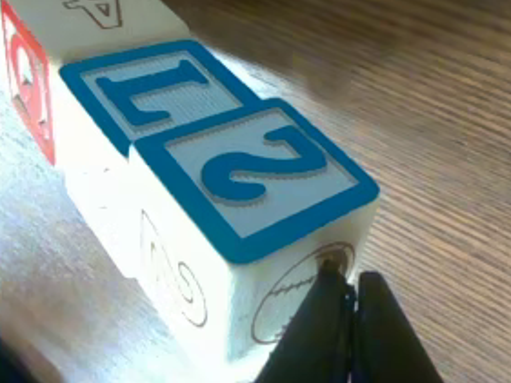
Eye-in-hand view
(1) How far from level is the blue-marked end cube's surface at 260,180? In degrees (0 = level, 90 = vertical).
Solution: 86°
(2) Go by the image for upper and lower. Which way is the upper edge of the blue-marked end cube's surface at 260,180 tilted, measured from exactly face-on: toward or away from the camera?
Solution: away from the camera
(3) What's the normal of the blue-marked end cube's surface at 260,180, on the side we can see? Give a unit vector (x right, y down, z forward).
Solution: (0.07, -0.70, -0.71)
